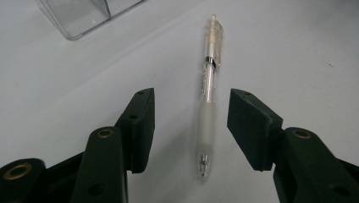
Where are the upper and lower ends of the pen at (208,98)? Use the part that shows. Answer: (215,14) and (200,179)
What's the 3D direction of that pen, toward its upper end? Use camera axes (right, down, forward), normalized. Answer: x=0.14, y=-0.92, z=0.36
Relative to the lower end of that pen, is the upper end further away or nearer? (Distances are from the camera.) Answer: Further away.
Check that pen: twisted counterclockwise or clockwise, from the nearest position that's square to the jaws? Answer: CW.
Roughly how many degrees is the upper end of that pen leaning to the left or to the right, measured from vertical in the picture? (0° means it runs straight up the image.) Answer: Right by 5°.
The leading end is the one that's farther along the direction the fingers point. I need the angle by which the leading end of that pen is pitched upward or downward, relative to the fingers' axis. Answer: Up by 51°.
